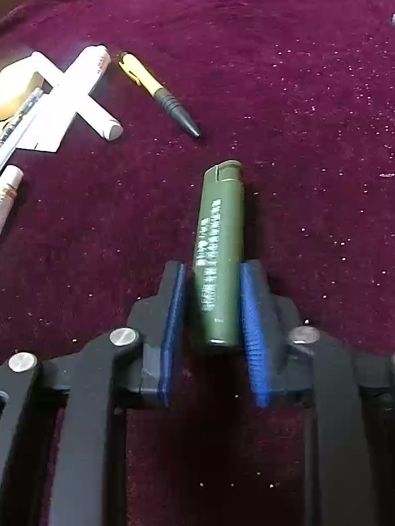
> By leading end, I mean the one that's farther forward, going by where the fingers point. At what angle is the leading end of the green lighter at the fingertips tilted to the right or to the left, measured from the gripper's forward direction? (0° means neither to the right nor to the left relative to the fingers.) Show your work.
Ends: upper (223, 160); lower (214, 349)
Axis, lower to upper (right, down, forward): x=0.08, y=-0.88, z=0.46
Fingers: x=0.04, y=-0.48, z=0.88
Result: To the right by 4°.
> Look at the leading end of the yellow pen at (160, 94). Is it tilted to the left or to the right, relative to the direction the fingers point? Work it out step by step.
Ends: upper (119, 53); lower (200, 136)
Axis, lower to upper (right, down, forward): x=-0.51, y=-0.74, z=0.44
Fingers: x=0.04, y=-0.48, z=0.88
Result: To the left.
